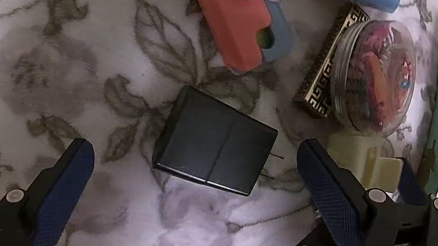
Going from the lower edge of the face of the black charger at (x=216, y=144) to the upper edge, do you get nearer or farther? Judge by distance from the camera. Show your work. Normal (right, down, forward): (0.30, 0.12, -0.95)
Result: Nearer.
